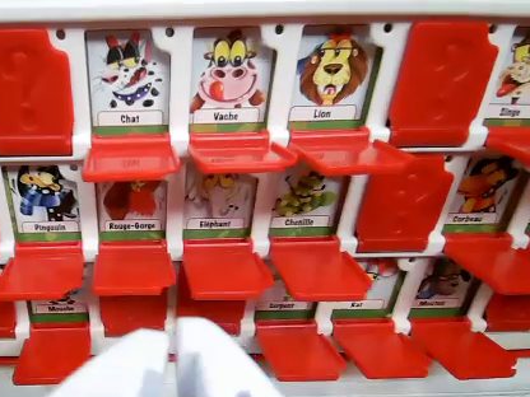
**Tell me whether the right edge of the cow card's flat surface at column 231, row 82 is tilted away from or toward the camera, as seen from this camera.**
away

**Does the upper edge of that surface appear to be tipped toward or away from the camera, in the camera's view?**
toward

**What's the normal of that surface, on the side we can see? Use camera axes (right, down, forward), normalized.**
(0.28, 0.37, -0.89)

